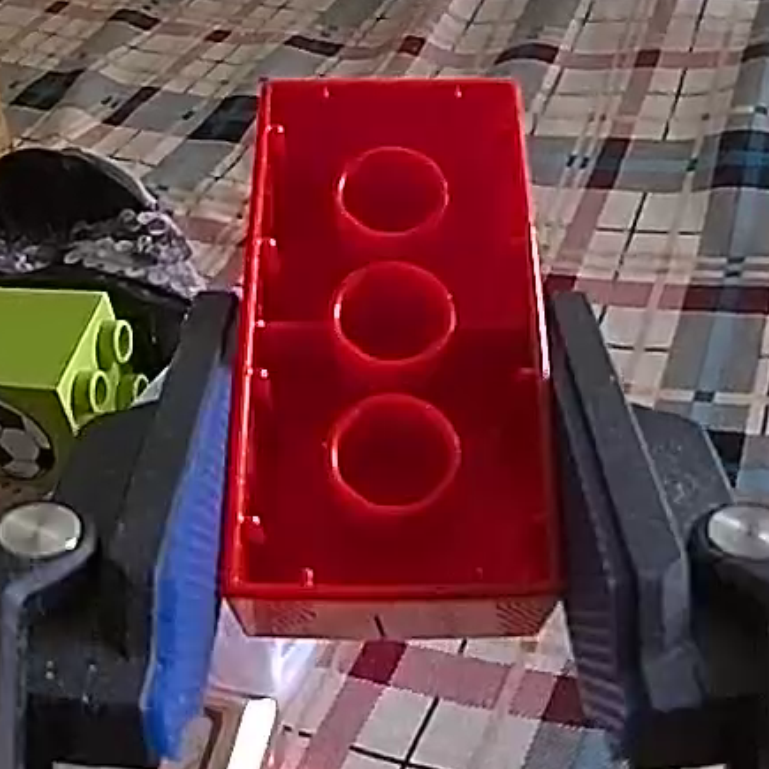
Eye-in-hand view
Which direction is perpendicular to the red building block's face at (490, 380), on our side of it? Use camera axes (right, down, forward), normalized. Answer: [-0.08, -0.39, -0.92]
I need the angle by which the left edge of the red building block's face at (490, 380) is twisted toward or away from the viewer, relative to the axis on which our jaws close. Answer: 5 degrees away
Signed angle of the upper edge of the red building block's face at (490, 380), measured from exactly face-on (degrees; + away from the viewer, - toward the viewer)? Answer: 23
